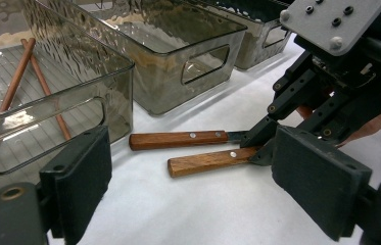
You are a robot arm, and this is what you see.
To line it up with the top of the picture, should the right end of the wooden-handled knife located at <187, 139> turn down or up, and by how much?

turn it 3 degrees down

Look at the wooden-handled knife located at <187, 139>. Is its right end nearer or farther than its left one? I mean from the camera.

farther

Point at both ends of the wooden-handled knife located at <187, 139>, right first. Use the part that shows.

<247, 135> and <129, 142>

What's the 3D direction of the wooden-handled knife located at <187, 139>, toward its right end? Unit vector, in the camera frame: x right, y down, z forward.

(0.95, -0.04, 0.30)

